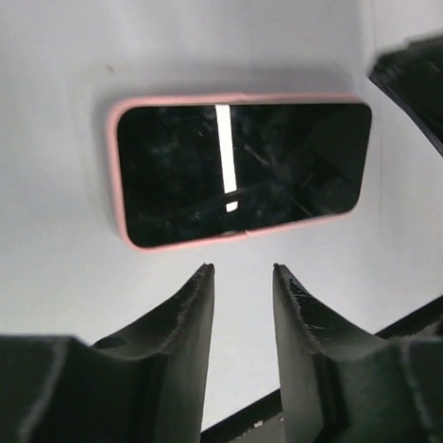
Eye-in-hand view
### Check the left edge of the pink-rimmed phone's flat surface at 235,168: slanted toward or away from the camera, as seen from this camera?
Toward.

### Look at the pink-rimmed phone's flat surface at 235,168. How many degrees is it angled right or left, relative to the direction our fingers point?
Right by 31 deg.

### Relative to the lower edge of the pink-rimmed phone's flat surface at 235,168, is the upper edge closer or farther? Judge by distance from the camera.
Closer.

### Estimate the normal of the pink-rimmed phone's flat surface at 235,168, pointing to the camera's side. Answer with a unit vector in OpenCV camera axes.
[0.39, 0.29, -0.87]

